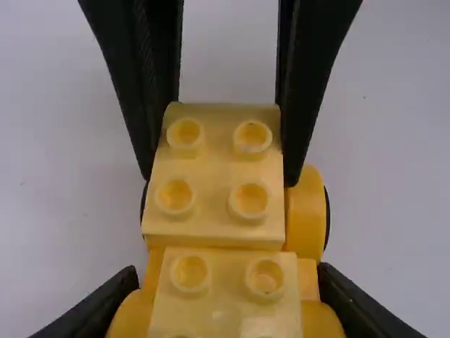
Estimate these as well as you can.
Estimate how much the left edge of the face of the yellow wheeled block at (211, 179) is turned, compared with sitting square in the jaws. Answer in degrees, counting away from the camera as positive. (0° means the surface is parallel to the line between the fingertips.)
2
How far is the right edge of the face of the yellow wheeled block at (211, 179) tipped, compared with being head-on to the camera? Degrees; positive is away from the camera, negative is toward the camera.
-5
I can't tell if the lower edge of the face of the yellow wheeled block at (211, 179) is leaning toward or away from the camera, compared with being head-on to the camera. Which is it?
Toward the camera
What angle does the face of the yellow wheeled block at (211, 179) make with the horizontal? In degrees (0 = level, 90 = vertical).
16°
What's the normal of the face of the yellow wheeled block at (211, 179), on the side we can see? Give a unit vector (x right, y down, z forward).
x=-0.04, y=-0.36, z=-0.93
